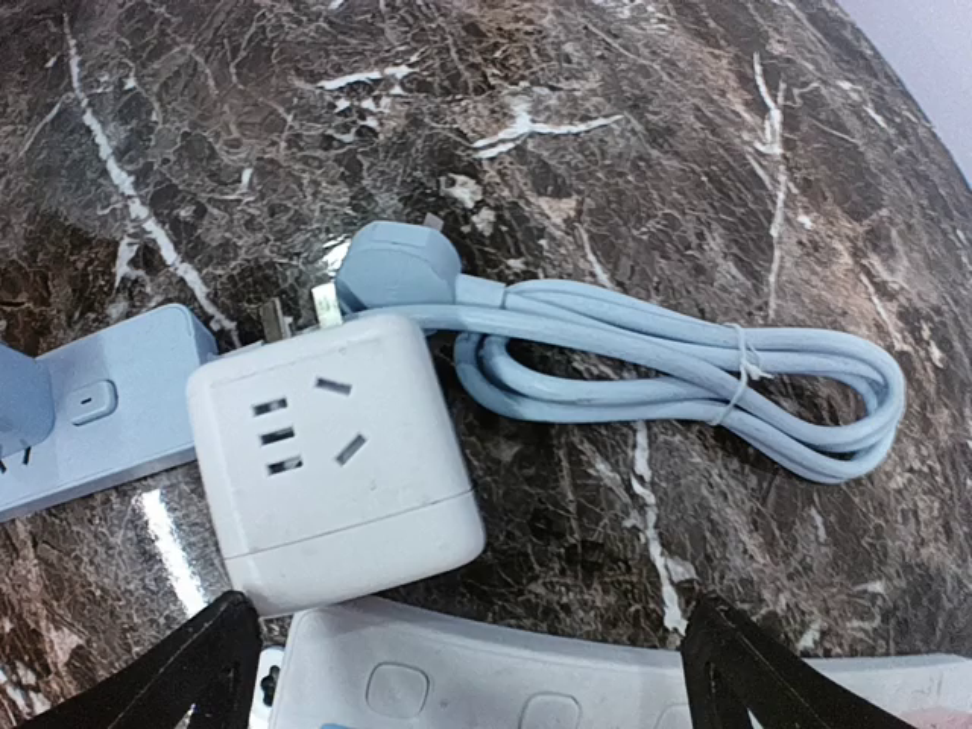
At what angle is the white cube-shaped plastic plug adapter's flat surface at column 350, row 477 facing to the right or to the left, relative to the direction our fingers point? 9 degrees right.
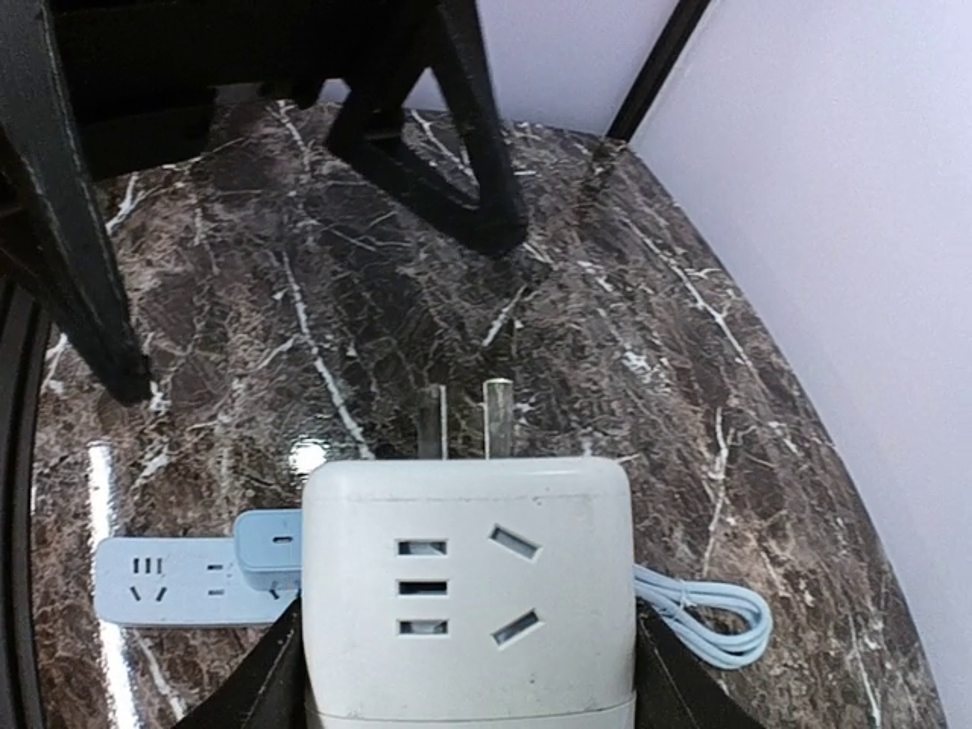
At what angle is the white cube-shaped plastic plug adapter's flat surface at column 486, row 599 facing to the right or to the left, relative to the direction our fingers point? 5 degrees right.
